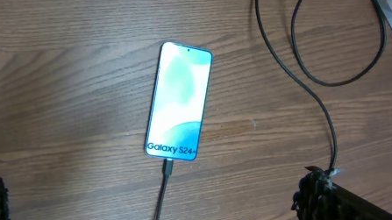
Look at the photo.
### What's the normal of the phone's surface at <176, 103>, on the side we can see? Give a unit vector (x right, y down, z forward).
x=0.36, y=0.07, z=-0.93

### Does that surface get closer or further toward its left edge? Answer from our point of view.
Closer.

